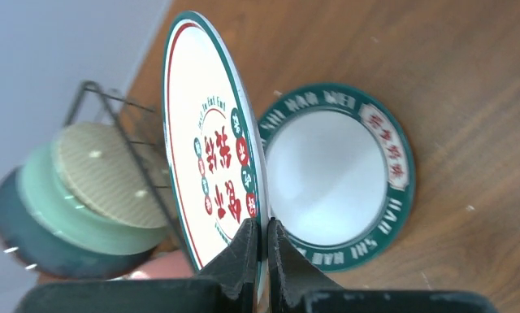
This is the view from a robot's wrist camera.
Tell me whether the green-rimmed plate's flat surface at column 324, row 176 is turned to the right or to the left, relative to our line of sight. left
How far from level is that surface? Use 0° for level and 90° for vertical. 1 degree
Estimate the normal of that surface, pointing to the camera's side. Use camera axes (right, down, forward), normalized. [-0.60, -0.04, -0.80]
